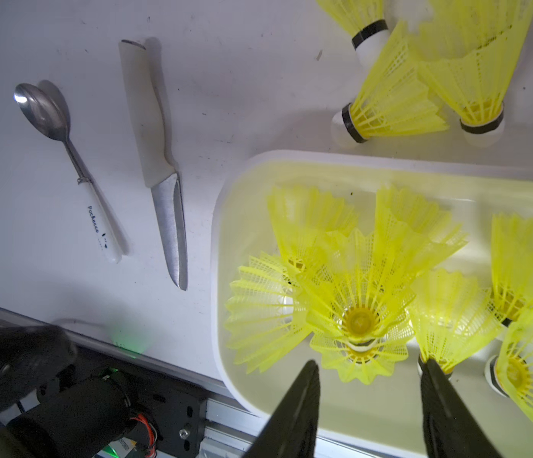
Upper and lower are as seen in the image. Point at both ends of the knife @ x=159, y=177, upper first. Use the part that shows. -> x=128, y=40 and x=185, y=290
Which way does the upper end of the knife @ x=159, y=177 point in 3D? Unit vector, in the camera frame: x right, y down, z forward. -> (-0.15, -0.97, -0.18)
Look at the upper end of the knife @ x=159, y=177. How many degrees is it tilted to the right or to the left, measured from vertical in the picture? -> 13° to the left.
